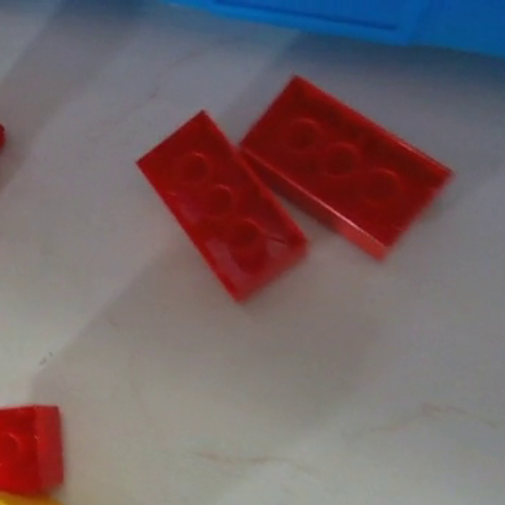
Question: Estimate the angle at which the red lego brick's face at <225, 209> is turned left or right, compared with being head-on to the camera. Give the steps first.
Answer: Normal (right, down, forward): [-0.08, -0.25, -0.97]
Result: Left by 8 degrees.

